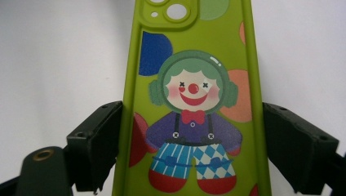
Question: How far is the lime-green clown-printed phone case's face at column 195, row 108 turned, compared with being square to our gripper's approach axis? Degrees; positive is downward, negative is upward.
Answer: -31

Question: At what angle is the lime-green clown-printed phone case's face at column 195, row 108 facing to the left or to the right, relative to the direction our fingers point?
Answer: 3° to the left

